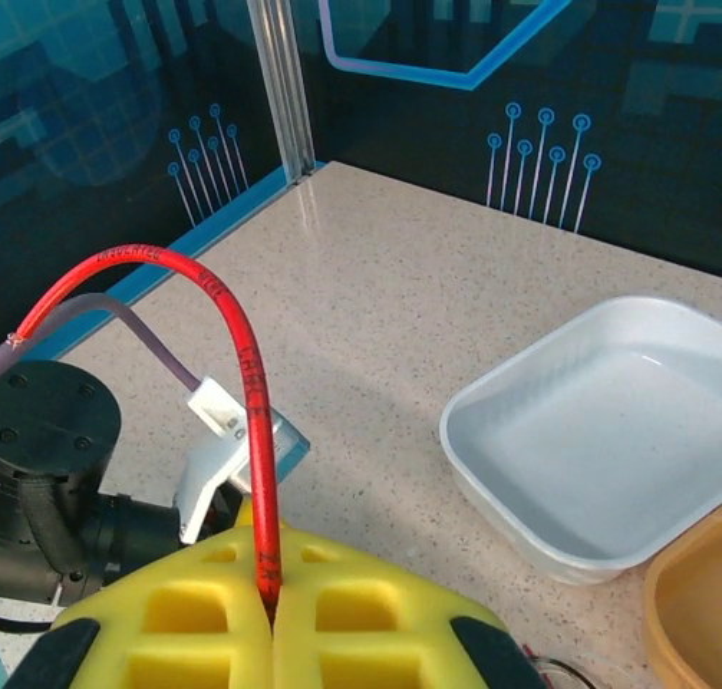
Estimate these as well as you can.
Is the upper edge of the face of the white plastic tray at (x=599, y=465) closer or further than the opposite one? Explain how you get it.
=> Normal (right, down, forward): [-0.10, -0.68, -0.73]
Result: Further.
